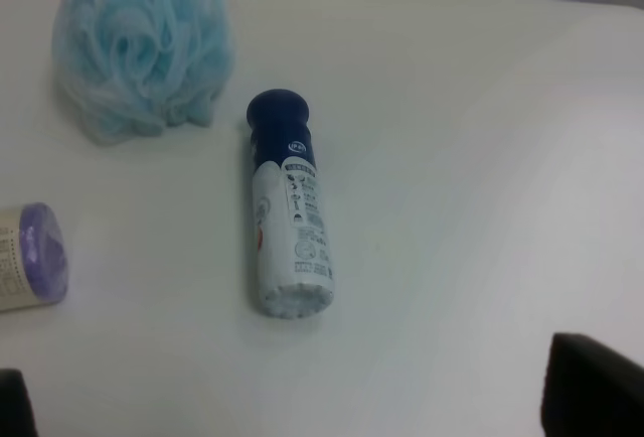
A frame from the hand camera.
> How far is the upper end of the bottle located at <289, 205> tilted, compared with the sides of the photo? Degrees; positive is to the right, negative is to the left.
-7
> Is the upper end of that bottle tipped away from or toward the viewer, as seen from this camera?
Away.
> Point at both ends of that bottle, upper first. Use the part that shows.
<274, 90> and <303, 317>
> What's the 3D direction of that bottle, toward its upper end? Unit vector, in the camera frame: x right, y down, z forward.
(-0.13, -0.80, 0.59)
